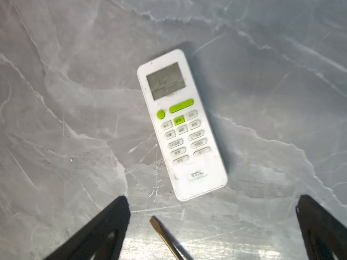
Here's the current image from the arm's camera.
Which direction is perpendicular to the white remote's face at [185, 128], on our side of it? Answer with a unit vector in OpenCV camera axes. (-0.34, 0.05, -0.94)
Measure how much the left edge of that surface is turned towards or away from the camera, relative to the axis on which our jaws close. 8 degrees away from the camera.
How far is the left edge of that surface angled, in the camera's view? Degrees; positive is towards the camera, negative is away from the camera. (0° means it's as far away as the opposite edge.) -16
